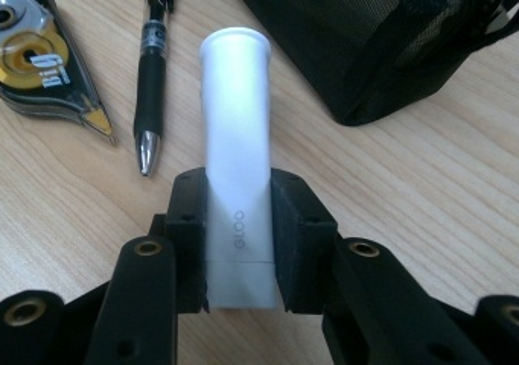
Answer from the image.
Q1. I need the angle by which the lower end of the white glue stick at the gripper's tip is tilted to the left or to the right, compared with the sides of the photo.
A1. to the right by 1 degree

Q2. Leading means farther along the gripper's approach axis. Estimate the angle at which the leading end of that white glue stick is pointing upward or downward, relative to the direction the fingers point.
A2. upward by 60 degrees

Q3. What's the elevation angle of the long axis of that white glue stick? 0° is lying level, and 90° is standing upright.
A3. 11 degrees

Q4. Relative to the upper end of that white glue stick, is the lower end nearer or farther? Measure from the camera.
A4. nearer

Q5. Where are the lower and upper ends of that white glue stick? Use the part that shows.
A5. (x=241, y=308) and (x=238, y=27)

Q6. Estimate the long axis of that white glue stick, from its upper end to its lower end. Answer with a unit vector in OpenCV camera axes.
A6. x=0.02, y=0.98, z=-0.20

